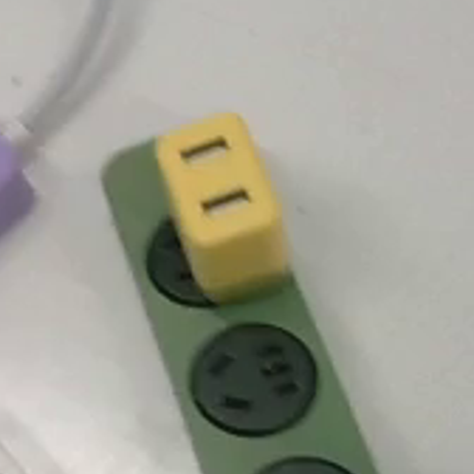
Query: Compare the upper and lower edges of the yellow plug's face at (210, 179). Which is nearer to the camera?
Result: lower
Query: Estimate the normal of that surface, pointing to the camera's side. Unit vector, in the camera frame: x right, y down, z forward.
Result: x=-0.14, y=-0.41, z=-0.90
